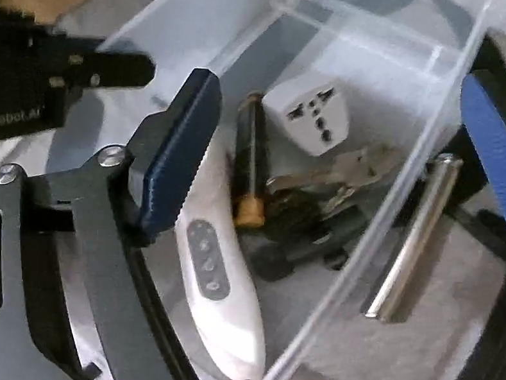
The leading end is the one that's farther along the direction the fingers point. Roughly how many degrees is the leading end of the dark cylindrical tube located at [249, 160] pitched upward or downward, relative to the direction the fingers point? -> 26° up.
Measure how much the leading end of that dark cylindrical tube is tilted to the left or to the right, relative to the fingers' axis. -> 6° left.
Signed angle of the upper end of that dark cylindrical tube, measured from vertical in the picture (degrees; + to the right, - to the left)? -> 1
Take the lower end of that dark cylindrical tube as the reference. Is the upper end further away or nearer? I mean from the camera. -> Further away.
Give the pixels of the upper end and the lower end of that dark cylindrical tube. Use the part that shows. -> [252, 92] and [248, 228]
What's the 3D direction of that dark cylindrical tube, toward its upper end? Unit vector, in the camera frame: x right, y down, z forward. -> [0.03, -0.95, 0.32]
